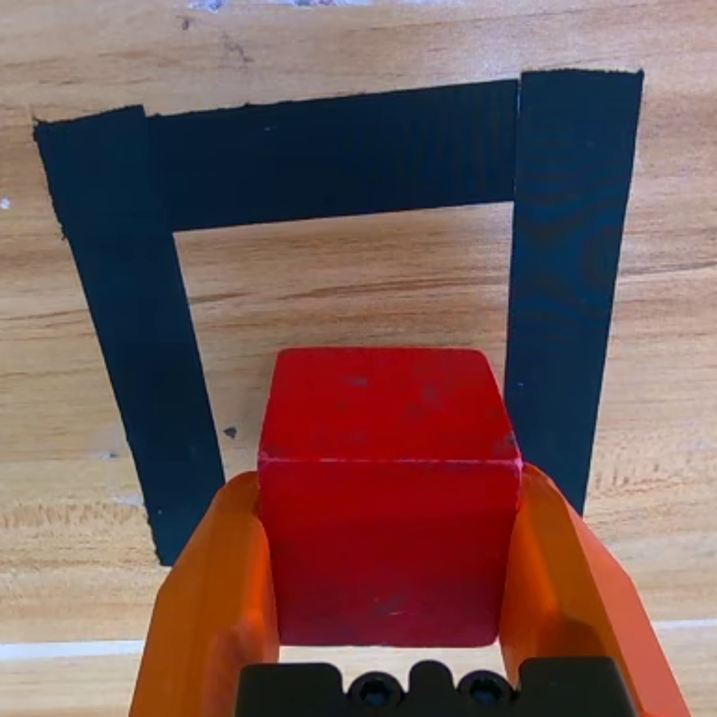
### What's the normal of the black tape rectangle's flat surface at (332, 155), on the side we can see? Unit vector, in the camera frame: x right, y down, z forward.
[0.00, 0.46, -0.89]

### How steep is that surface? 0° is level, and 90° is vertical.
0 deg

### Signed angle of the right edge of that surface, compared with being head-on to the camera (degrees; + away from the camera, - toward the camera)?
-2

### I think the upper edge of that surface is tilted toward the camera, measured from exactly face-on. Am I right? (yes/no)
yes

